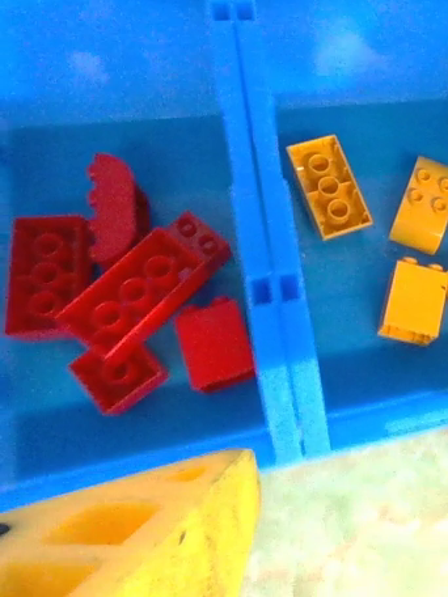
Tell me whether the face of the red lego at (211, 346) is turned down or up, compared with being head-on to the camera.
up
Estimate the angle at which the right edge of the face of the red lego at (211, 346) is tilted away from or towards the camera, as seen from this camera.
8 degrees towards the camera
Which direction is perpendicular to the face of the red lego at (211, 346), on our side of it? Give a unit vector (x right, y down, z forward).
(-0.12, -0.23, -0.97)
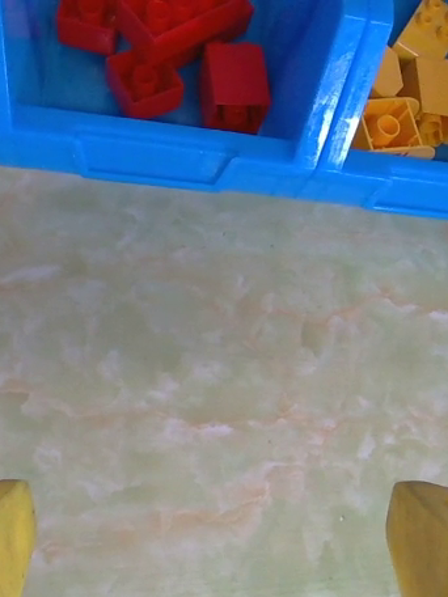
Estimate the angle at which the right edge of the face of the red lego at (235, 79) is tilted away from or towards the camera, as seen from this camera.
11 degrees away from the camera
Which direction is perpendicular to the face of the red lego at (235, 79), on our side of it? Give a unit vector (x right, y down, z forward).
(0.13, -0.30, -0.94)
